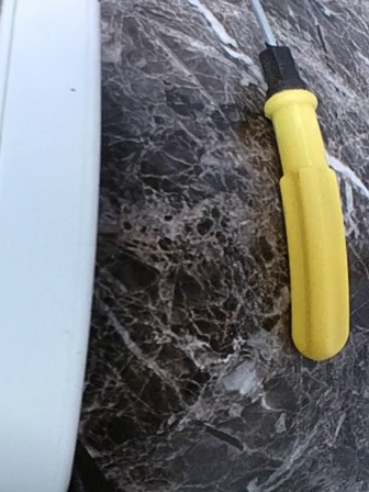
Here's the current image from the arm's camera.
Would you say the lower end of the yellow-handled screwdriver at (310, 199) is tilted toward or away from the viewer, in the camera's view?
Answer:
toward
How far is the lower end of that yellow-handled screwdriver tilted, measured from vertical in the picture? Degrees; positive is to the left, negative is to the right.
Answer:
-7
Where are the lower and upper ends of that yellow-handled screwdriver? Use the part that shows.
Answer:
(313, 360) and (275, 41)
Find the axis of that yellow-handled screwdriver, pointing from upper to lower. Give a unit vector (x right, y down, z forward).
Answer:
(0.04, 1.00, -0.09)
